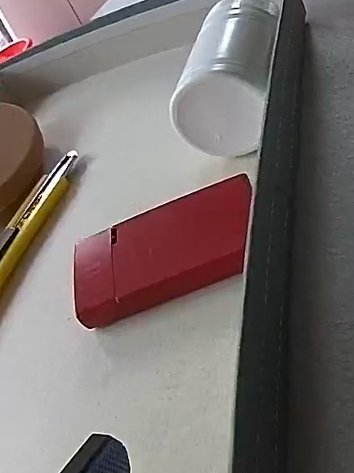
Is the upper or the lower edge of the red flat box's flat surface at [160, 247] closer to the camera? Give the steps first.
Normal (right, down, forward): (-0.38, -0.53, -0.76)
Result: lower

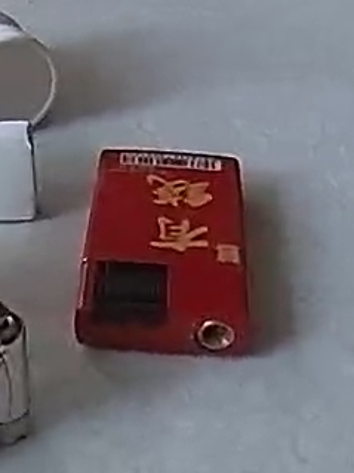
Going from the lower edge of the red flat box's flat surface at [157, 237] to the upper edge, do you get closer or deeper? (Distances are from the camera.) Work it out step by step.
Normal (right, down, forward): (0.07, -0.83, -0.55)
Result: deeper

